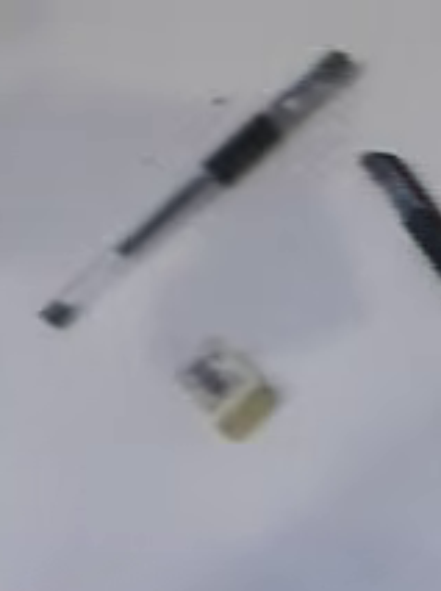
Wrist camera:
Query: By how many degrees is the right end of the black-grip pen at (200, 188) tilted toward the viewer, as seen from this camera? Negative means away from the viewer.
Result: 3
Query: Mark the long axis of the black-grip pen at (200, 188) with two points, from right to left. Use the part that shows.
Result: (351, 56) and (47, 321)
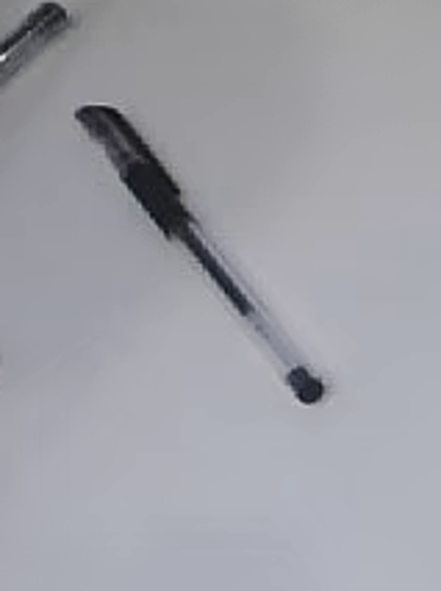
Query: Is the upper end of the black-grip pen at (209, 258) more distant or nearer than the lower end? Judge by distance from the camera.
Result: more distant
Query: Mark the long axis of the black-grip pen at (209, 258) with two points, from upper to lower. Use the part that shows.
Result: (86, 104) and (320, 398)
